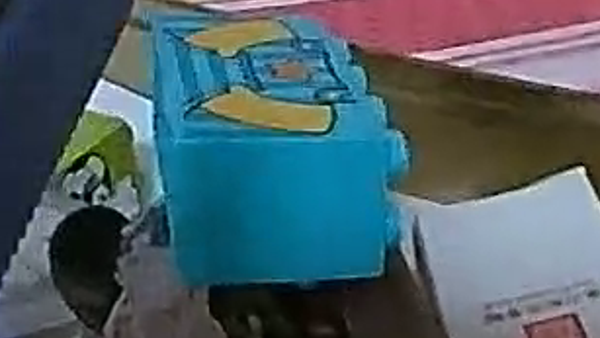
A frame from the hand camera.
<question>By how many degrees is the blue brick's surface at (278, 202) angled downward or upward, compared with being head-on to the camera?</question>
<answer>30° down</answer>
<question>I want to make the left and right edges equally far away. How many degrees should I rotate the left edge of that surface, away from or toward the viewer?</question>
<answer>turn it 8° away from the viewer</answer>
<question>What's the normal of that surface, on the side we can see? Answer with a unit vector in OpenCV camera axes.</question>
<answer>[0.14, 0.48, -0.87]</answer>
